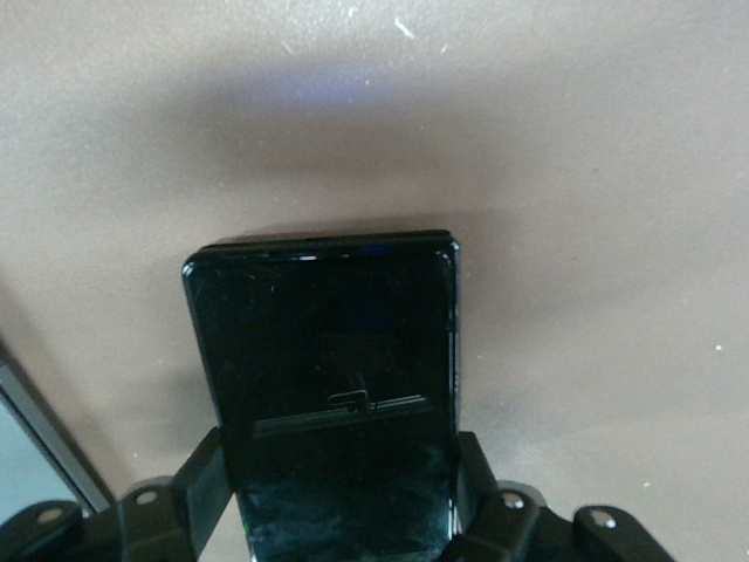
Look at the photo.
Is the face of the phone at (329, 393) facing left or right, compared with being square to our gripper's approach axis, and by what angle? 1 deg left
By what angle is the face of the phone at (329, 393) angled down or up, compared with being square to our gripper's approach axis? 13 deg down
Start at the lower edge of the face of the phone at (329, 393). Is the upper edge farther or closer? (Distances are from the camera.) closer
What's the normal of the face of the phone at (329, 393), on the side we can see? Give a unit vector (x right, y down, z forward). [-0.02, 0.33, -0.94]
